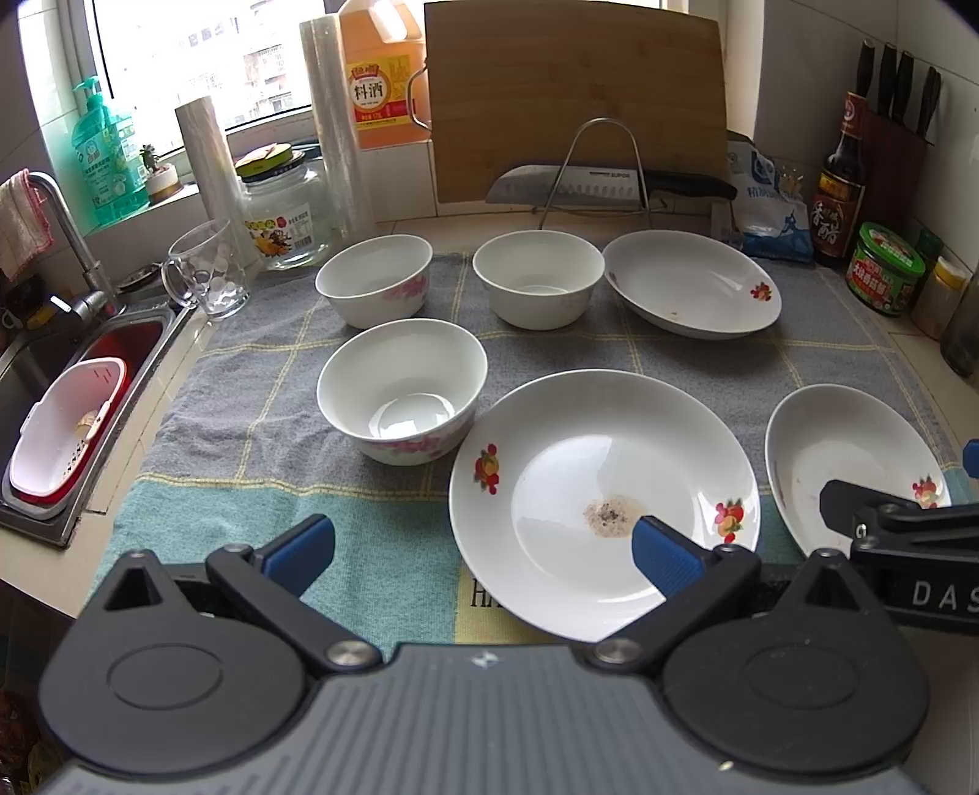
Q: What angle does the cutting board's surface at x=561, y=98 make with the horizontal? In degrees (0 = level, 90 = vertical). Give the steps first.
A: Normal (right, down, forward): (0.04, 0.46, -0.89)
Up: (-0.06, -0.68, -0.73)
Result: 71 degrees
